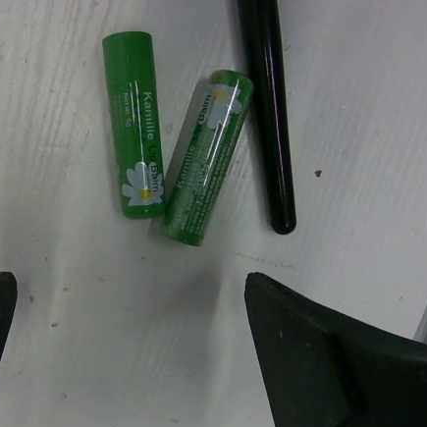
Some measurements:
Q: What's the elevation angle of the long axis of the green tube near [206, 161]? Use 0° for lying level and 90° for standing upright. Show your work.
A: Ends: lower [178, 241]; upper [237, 72]
Axis, upper to lower (right, down, forward): [-0.33, 0.94, 0.04]
Up: [0.26, 0.14, -0.95]
Result: 1 degree
